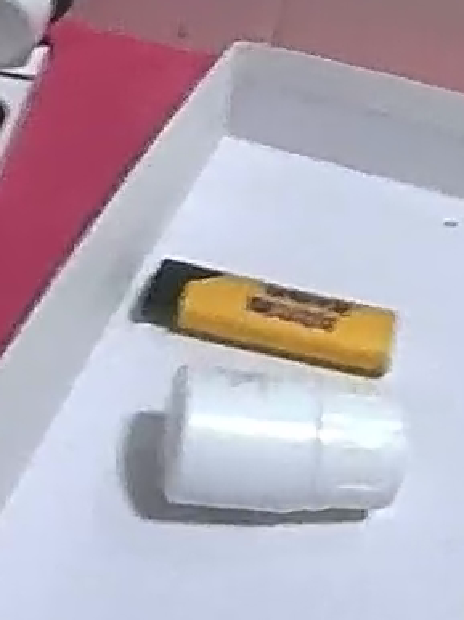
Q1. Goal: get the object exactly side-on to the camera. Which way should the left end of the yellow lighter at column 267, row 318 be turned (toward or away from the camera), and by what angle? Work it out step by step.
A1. Ends: left column 142, row 287; right column 393, row 347
Axis, right to left (right, down, forward): (-0.97, -0.24, 0.09)
Result: turn it 3 degrees toward the camera

